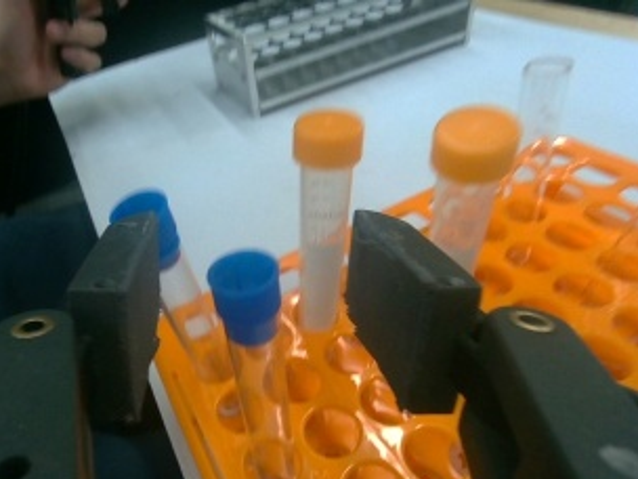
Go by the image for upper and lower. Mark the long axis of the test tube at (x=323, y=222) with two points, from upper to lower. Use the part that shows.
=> (x=329, y=110) and (x=317, y=331)
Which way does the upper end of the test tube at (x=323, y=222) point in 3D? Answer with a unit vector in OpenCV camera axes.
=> [0.04, -0.77, -0.63]
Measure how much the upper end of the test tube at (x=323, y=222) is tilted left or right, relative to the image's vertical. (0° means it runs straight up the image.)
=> right by 3 degrees
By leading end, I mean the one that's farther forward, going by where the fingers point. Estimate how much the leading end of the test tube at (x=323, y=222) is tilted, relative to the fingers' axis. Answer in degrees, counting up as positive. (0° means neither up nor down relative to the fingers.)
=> -68
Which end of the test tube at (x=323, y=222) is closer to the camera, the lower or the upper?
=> upper
